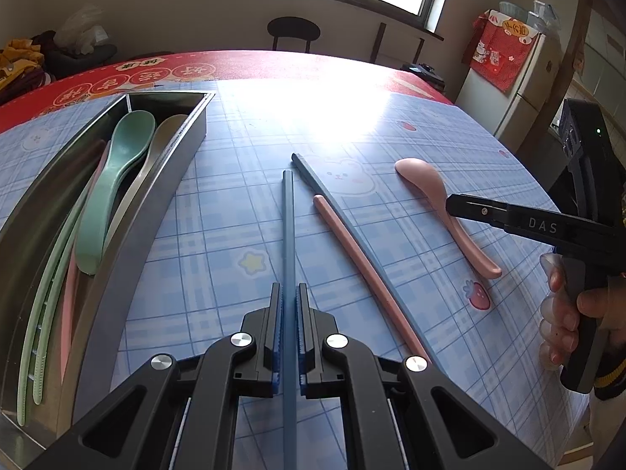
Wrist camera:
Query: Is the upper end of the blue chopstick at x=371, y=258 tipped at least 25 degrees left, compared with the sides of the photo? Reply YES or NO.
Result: YES
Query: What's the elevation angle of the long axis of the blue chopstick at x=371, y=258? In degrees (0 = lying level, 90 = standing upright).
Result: 0 degrees
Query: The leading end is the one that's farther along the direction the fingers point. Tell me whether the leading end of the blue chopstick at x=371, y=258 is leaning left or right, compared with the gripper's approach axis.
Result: left
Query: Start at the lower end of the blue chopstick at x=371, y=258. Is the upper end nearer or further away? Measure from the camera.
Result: further away
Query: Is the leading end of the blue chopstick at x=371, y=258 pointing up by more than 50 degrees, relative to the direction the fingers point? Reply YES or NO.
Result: NO
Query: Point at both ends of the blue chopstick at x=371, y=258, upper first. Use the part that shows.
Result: x=294, y=152 and x=440, y=368
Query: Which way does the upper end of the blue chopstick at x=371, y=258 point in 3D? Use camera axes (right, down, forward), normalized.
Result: [-0.47, -0.76, 0.46]
